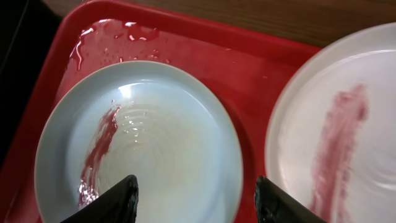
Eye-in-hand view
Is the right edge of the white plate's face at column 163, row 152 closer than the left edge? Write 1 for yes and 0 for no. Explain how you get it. Normal (right, down, forward): (-0.12, -0.12, -0.99)
Result: 1
